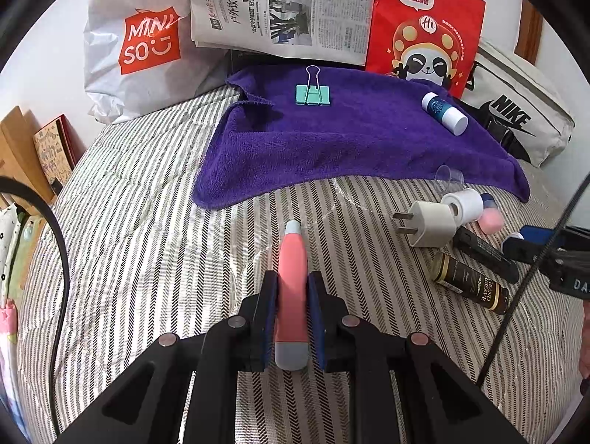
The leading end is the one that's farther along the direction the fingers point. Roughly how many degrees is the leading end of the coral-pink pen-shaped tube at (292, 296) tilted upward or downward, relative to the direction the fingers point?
up by 42 degrees
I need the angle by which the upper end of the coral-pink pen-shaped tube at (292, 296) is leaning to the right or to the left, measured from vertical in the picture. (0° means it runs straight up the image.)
right by 1 degree
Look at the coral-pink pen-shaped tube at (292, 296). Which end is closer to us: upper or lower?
lower
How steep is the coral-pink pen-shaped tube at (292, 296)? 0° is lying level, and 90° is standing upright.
4 degrees
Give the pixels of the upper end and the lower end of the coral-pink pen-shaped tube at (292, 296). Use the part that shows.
(293, 220) and (290, 370)
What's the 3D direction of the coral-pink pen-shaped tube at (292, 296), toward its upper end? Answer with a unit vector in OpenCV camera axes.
(0.01, -0.85, 0.53)
